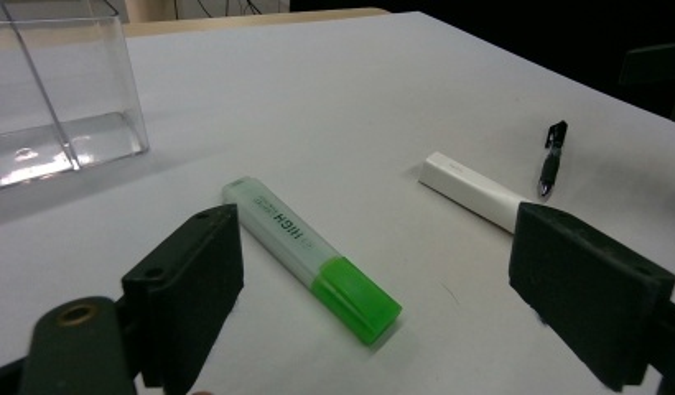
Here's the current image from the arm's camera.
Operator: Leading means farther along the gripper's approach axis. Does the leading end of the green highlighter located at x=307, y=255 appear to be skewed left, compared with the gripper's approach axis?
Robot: yes
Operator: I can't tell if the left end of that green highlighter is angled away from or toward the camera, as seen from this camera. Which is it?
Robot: away from the camera
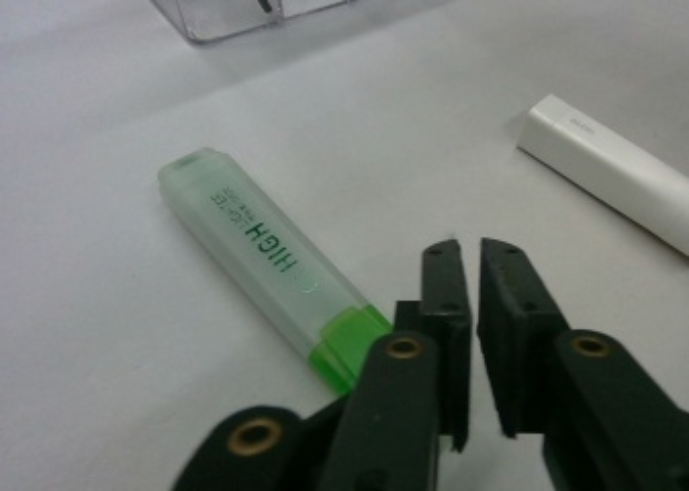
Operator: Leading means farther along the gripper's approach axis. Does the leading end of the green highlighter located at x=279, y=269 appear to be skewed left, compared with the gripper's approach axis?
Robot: yes
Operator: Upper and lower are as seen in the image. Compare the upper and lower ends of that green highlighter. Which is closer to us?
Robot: the lower end
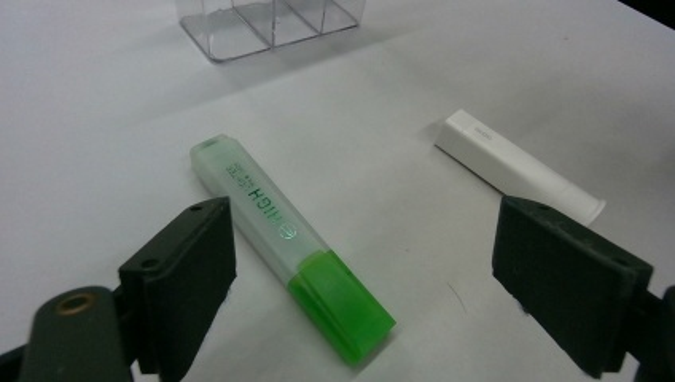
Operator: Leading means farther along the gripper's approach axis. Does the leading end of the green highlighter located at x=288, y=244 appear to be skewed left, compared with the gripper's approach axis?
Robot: yes
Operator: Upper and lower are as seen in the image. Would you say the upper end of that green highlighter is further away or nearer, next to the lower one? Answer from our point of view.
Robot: further away
